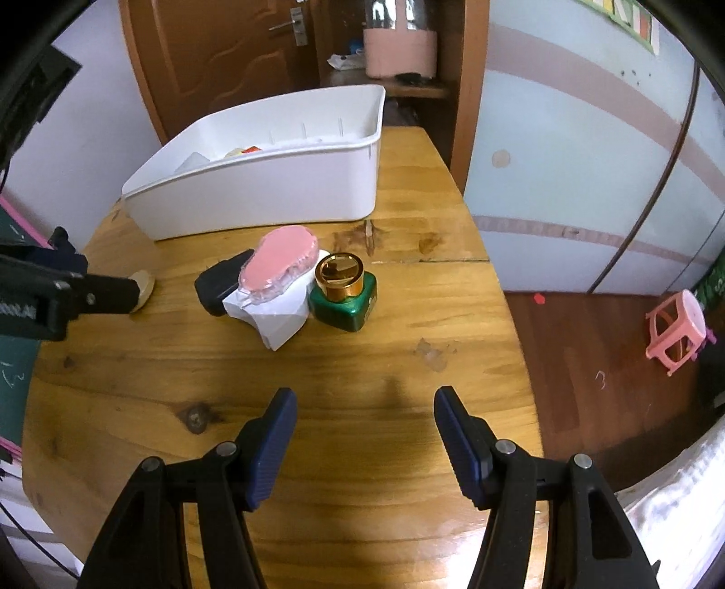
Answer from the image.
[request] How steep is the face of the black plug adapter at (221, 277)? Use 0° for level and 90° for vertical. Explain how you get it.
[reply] Normal (right, down, forward): (-0.03, -0.57, -0.82)
Up: (-0.07, -0.59, -0.81)
Result: 2 degrees
